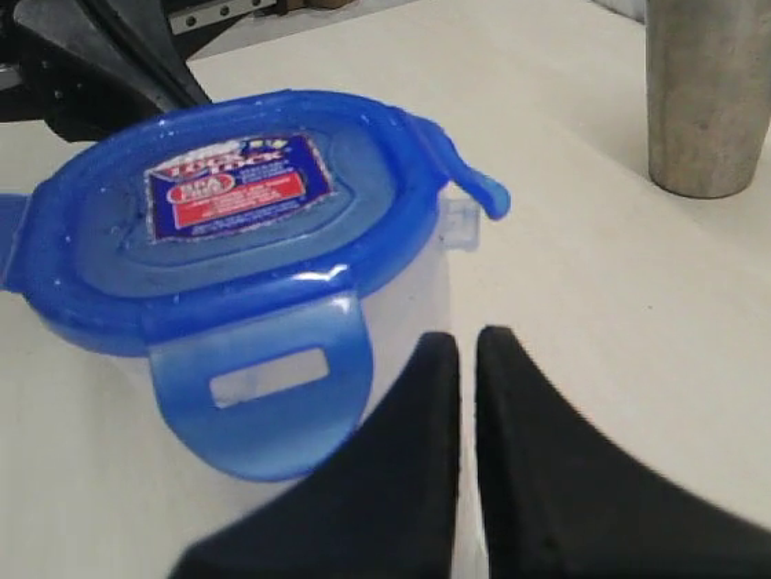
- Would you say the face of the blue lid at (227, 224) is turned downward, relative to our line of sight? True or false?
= False.
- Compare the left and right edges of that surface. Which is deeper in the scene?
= Left.
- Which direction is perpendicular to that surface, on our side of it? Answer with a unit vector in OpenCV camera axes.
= x=-0.17, y=-0.72, z=-0.67
